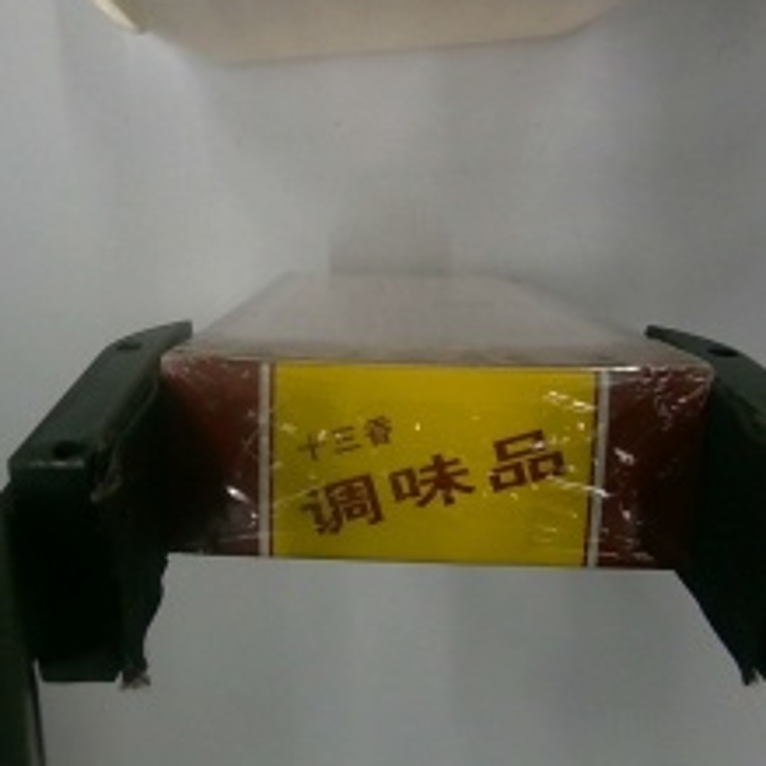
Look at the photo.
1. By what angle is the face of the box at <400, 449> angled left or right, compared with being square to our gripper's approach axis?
Left by 2 degrees.
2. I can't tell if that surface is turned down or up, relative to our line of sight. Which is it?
Down.
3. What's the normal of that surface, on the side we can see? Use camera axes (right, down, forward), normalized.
(0.02, 0.23, -0.97)
